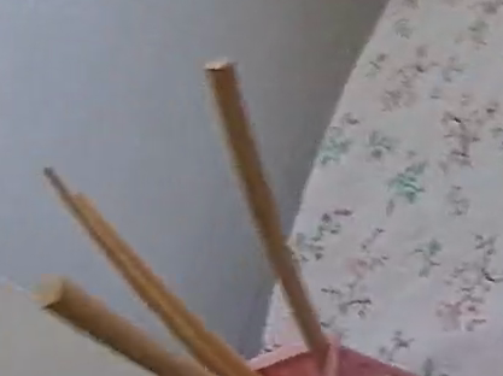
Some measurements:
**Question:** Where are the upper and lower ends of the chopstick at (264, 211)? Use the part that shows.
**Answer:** (218, 59) and (324, 359)

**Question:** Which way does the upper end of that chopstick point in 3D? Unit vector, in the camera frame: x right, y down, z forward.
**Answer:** x=-0.33, y=-0.81, z=-0.48

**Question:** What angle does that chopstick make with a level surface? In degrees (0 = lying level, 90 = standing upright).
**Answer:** 51 deg

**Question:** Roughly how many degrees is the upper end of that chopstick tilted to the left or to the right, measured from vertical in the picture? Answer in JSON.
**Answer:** {"direction": "left", "degrees": 20}

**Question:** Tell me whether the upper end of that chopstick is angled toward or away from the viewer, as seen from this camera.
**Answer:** toward

